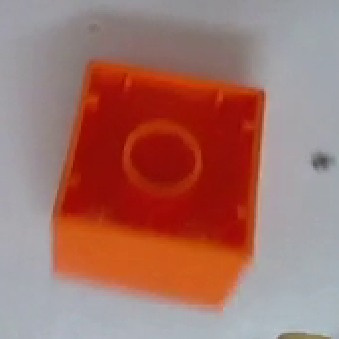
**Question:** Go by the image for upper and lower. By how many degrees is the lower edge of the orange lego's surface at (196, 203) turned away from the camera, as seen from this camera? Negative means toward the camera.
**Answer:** -21

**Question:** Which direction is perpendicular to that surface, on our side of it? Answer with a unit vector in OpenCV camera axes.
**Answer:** x=0.06, y=-0.40, z=-0.91

